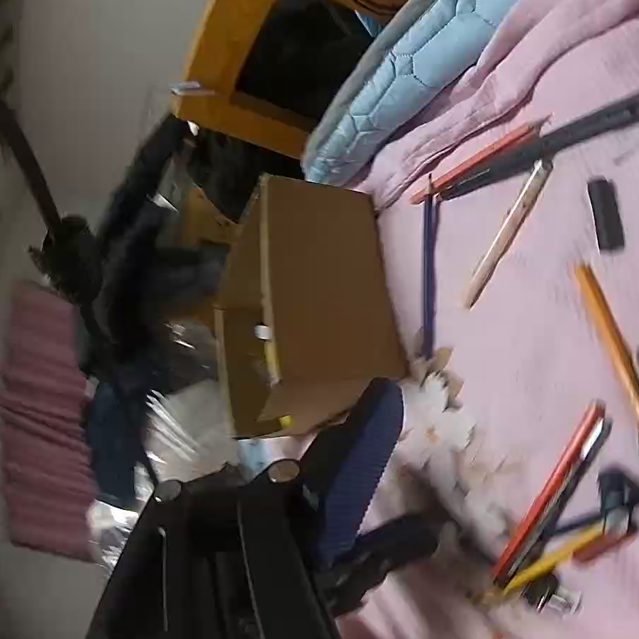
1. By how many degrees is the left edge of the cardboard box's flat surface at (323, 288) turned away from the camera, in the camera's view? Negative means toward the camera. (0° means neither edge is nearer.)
-23
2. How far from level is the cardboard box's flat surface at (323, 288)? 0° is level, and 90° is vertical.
89 degrees.
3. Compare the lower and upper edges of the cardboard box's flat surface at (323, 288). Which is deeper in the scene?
Upper.
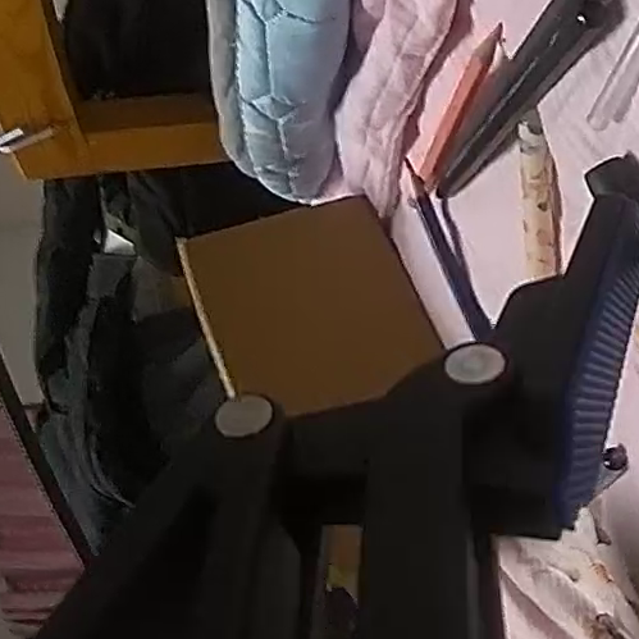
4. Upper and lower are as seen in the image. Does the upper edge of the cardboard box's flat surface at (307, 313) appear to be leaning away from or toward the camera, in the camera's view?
Away.
